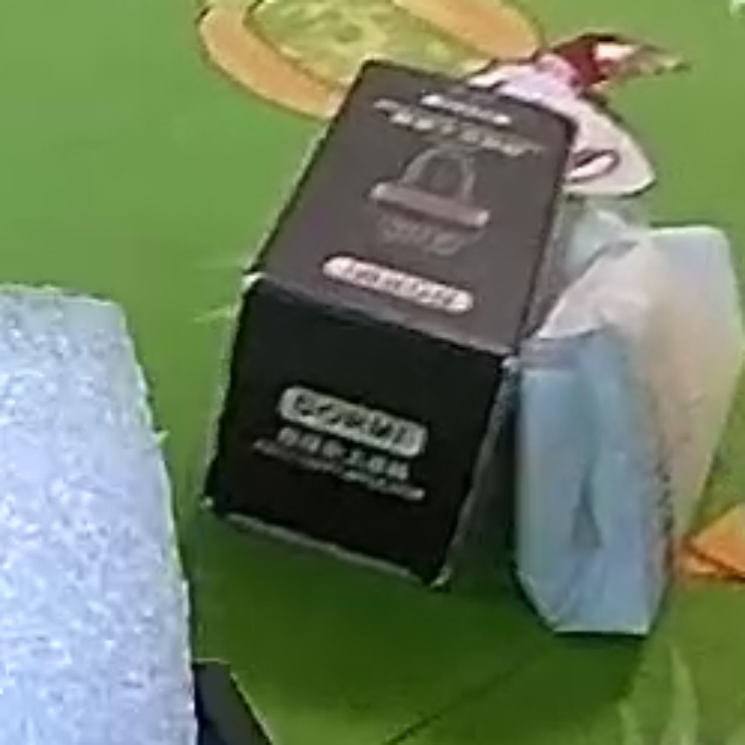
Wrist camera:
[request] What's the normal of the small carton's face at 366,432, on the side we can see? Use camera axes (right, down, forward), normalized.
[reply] [-0.18, 0.44, -0.88]
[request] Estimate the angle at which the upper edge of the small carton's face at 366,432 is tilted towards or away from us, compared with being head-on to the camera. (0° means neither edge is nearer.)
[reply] towards by 28°
